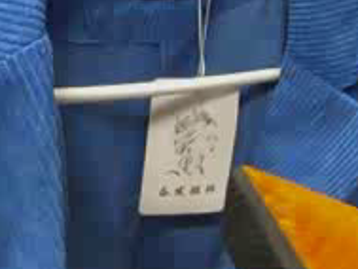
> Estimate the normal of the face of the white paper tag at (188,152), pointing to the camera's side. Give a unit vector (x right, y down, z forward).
[0.24, 0.34, -0.91]
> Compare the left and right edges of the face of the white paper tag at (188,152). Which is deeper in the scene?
Right.
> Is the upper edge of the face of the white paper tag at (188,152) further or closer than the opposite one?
Closer.
